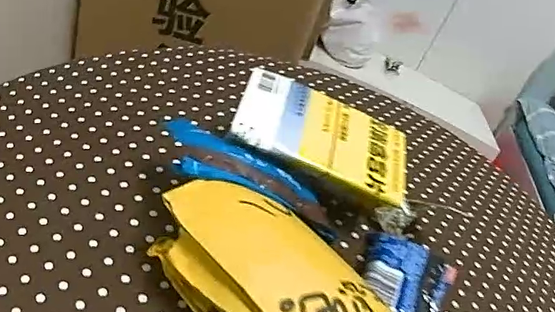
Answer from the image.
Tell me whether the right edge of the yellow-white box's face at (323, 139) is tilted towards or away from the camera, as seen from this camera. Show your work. Normal (right, down, forward): (0.32, -0.57, -0.76)
Result: Away
